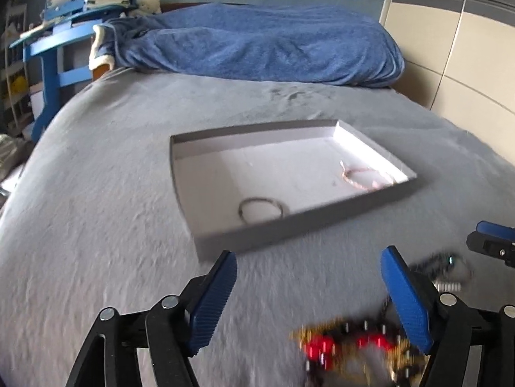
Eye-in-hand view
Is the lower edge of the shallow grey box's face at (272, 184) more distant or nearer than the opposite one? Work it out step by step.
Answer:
Normal (right, down, forward): [0.05, -0.77, -0.63]
Result: nearer
